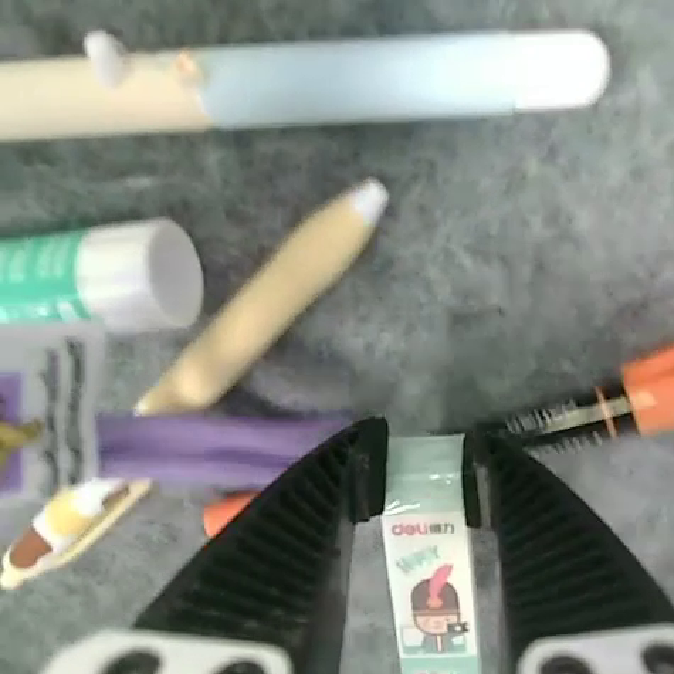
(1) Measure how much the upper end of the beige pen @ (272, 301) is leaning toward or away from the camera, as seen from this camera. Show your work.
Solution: Ends: upper (383, 186); lower (151, 426)
Axis, lower to upper (right, down, forward): x=0.64, y=-0.64, z=-0.43
Result: 29° toward.
